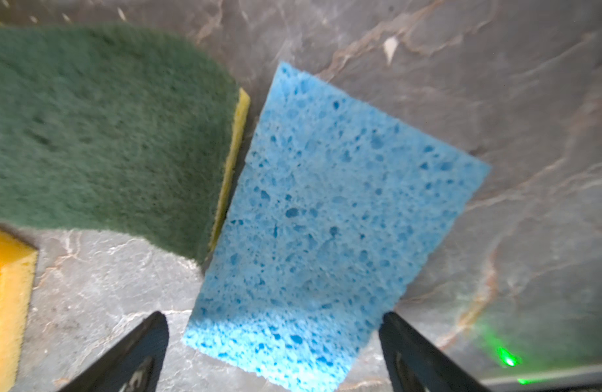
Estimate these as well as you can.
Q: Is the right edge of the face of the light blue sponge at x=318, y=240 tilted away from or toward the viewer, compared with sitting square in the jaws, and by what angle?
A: Toward the viewer by 6°
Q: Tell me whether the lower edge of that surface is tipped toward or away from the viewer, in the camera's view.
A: Away from the viewer
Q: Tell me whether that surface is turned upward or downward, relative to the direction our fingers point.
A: Upward
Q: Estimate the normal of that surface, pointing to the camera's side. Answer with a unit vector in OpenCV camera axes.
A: [0.02, 0.29, -0.96]
